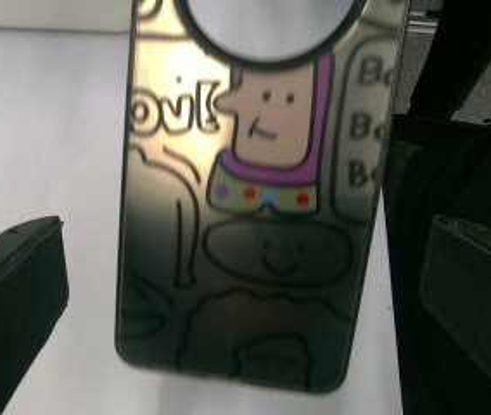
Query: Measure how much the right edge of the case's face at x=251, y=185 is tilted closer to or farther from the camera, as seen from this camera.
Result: farther from the camera by 1°
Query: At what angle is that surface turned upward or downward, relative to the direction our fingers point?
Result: upward by 6°
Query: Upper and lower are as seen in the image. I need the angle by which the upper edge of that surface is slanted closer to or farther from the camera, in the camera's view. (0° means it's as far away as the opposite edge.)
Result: closer to the camera by 8°
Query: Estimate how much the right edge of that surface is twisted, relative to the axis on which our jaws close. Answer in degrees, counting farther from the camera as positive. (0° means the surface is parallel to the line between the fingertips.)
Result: -6
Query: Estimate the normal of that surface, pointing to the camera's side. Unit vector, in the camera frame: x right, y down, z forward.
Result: x=0.01, y=0.19, z=-0.98
